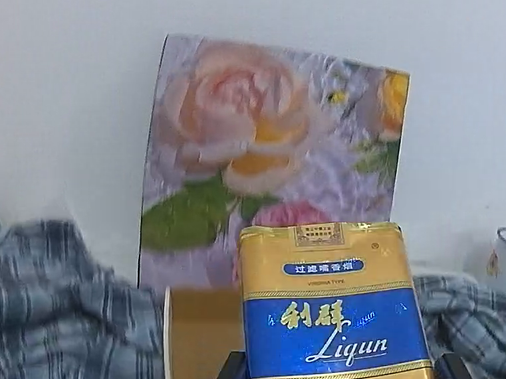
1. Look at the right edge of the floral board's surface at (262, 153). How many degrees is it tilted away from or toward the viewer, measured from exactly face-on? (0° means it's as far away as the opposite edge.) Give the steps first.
Normal (right, down, forward): x=0.09, y=0.07, z=-0.99
Result: Away from the viewer by 6°
